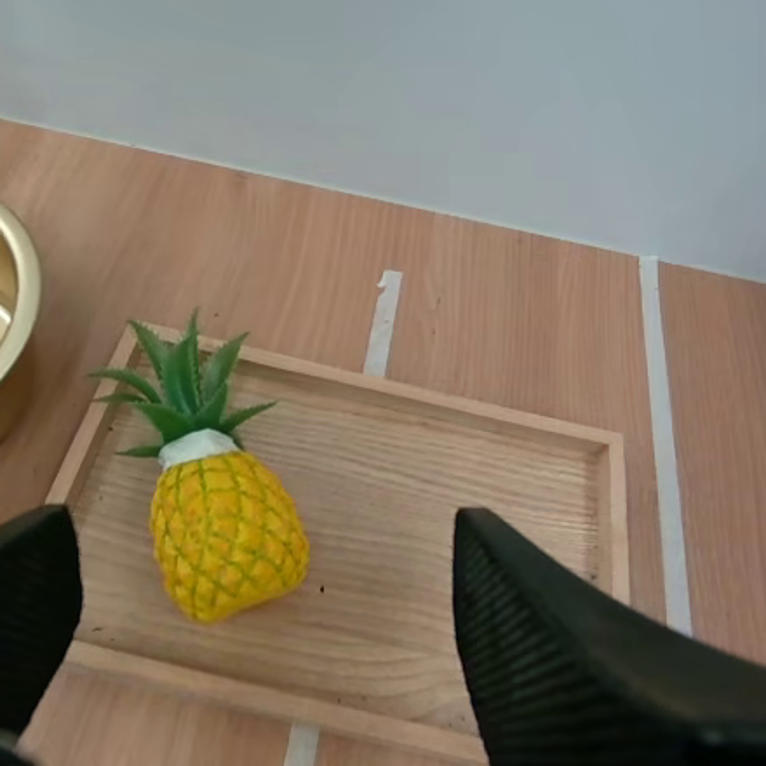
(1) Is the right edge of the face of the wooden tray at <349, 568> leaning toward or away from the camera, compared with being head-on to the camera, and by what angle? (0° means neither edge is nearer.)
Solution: away by 7 deg
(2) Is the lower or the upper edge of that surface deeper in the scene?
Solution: upper
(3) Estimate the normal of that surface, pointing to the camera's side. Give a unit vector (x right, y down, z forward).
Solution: [0.15, -0.49, -0.86]
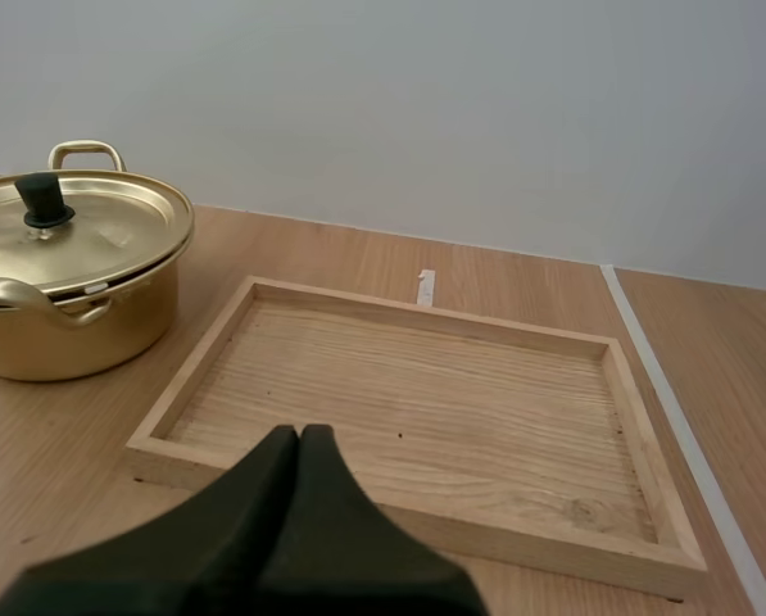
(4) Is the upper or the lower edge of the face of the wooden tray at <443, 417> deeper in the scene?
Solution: upper
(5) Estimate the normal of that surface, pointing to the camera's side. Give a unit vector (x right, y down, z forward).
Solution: [0.10, -0.81, -0.58]
